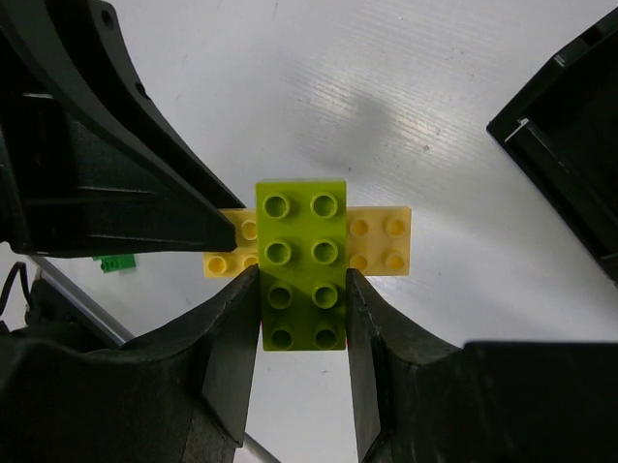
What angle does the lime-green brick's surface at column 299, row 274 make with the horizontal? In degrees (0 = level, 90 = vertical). 30°
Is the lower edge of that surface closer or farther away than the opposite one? farther away
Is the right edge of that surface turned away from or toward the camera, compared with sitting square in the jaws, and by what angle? away by 5°
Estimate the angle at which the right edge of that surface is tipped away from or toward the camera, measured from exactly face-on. away by 2°
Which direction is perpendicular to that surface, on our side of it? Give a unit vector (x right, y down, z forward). [0.05, 0.15, -0.99]
